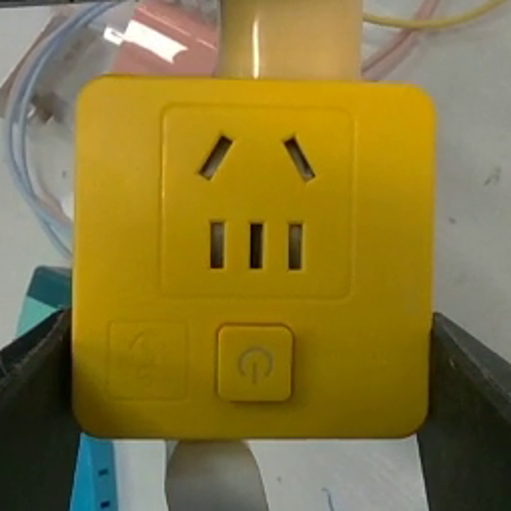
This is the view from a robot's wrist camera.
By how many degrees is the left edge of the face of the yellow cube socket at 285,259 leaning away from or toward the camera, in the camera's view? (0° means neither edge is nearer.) 6° toward.
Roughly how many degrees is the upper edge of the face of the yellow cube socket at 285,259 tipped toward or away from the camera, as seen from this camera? 2° toward.
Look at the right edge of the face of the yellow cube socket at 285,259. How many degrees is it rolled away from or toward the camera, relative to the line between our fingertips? 5° away.
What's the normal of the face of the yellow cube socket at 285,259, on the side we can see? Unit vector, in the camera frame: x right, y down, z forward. [0.07, 0.03, -1.00]
